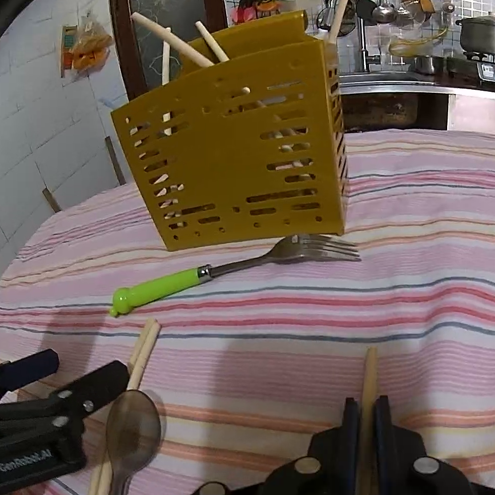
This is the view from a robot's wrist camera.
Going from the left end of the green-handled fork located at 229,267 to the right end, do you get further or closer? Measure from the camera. closer
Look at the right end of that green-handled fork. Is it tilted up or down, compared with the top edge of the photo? up
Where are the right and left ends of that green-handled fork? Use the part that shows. 356,237 and 108,307
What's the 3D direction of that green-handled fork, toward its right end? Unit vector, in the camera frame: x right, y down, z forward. [0.95, -0.23, -0.20]
